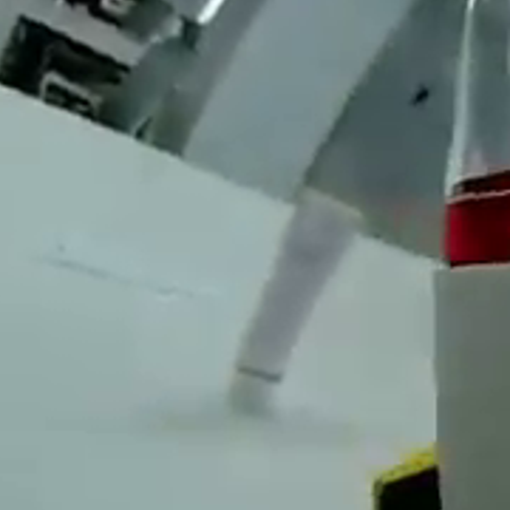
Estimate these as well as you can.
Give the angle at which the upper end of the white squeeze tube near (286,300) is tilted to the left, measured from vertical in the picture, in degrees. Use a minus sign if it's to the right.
-24

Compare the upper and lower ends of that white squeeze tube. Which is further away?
lower

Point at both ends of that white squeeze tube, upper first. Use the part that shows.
(333,200) and (245,401)

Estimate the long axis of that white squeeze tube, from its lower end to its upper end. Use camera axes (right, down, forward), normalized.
x=0.39, y=-0.87, z=-0.31

